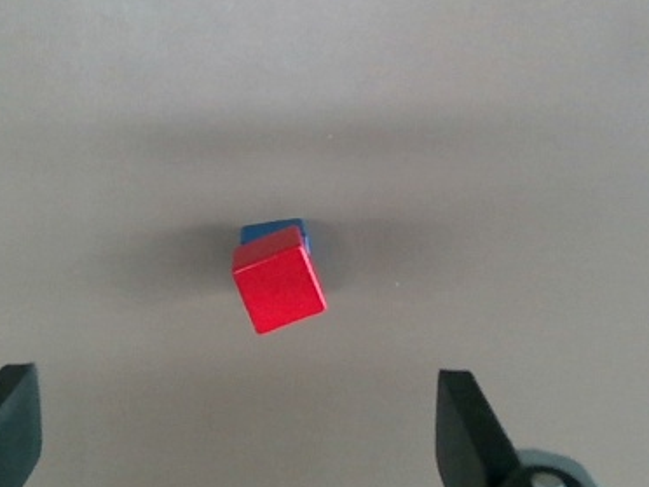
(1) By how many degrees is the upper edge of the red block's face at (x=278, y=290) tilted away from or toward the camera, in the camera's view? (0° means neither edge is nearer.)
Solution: toward the camera by 21°
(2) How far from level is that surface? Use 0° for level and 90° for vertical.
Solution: 3°
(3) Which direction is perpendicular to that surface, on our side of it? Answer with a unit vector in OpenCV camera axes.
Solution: [0.05, 0.30, -0.95]
